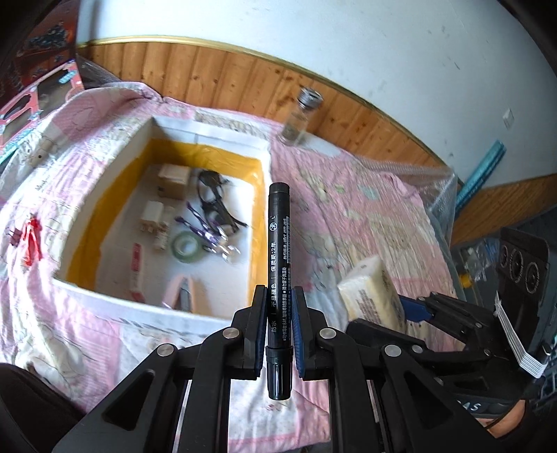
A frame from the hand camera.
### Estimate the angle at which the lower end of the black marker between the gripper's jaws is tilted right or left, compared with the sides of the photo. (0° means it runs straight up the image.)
0 degrees

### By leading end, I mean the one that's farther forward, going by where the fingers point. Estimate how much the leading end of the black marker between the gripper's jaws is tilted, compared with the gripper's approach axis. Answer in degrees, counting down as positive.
-58

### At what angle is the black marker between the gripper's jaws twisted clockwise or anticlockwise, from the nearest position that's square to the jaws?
0 degrees

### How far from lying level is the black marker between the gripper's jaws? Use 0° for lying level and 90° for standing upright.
18 degrees

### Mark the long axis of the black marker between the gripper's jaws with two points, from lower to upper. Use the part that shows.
(279, 399) and (278, 182)

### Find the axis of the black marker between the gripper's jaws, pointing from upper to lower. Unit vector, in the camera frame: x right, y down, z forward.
x=0.00, y=0.94, z=-0.34

